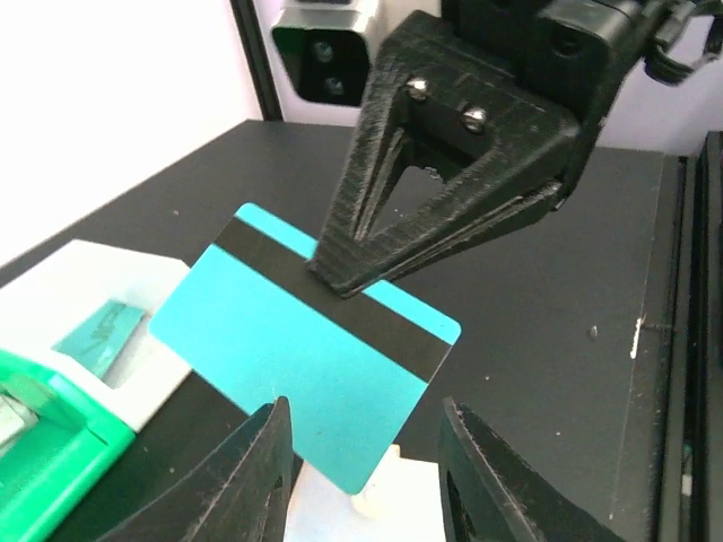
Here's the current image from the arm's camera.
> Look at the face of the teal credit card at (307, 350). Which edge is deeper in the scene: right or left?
The left edge
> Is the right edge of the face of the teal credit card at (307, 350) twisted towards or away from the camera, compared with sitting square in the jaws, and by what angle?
11° towards the camera
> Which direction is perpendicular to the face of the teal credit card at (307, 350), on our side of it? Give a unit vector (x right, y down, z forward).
[-0.20, -0.35, -0.92]
